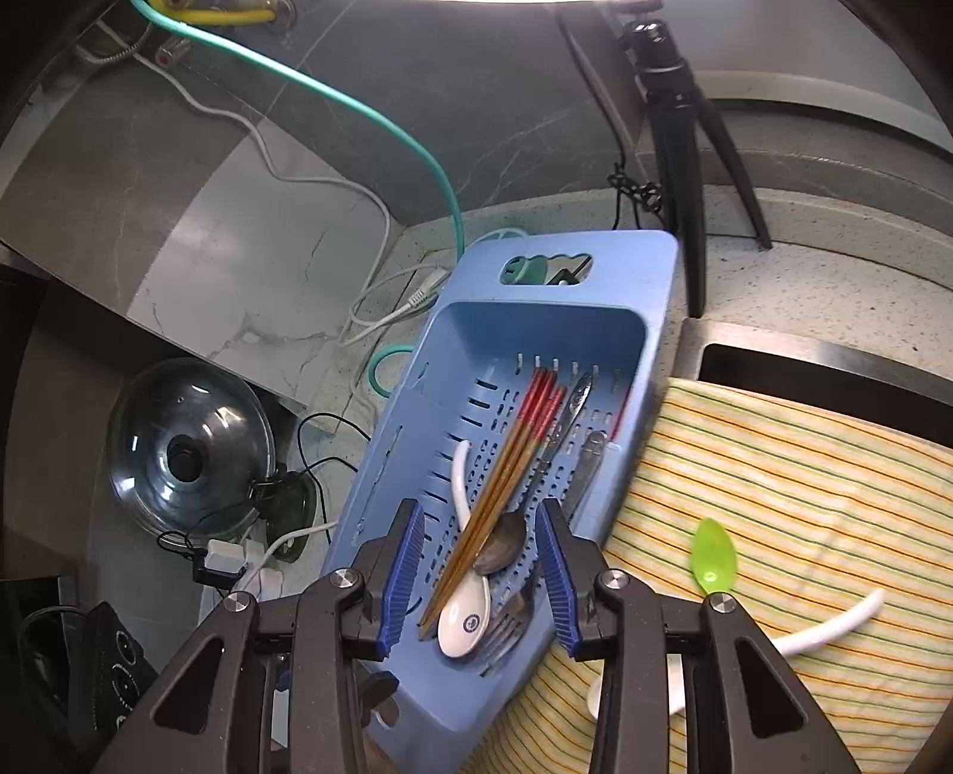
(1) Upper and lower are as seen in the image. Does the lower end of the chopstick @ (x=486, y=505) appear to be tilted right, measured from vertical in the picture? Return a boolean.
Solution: False
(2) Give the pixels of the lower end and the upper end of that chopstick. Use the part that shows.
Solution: (x=420, y=637) and (x=549, y=370)
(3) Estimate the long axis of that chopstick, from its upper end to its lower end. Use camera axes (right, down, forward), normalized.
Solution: (-0.43, 0.85, -0.30)
